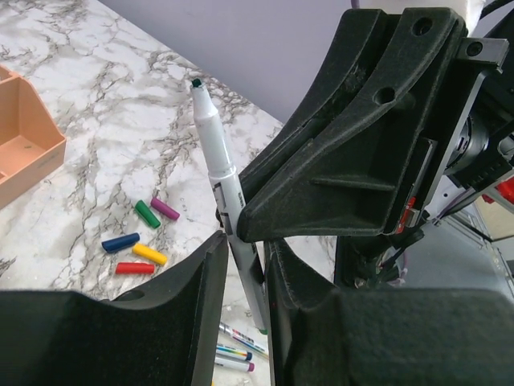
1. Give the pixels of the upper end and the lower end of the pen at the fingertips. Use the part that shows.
(x=196, y=78) and (x=265, y=332)
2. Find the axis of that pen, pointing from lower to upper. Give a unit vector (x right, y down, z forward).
x=-0.17, y=-0.81, z=-0.56
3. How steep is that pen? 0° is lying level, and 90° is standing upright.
50 degrees
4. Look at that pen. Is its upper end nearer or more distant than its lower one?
Nearer
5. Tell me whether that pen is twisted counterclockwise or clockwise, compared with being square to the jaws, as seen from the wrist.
CCW
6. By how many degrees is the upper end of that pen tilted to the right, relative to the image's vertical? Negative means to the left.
-15
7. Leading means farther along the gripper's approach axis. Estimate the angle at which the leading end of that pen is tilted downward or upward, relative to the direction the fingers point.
75 degrees up
